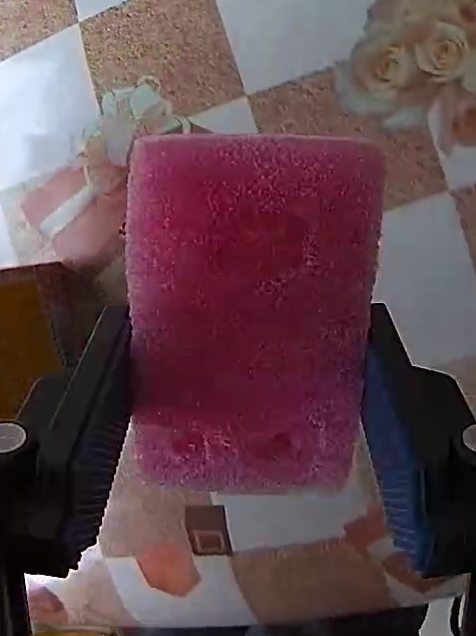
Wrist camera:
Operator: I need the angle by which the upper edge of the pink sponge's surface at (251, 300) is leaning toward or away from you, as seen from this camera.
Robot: 16 degrees toward me
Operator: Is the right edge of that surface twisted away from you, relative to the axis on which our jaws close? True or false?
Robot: false
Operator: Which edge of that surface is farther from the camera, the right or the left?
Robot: the left edge
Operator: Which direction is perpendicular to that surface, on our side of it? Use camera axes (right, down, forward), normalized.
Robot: x=-0.16, y=0.30, z=-0.94
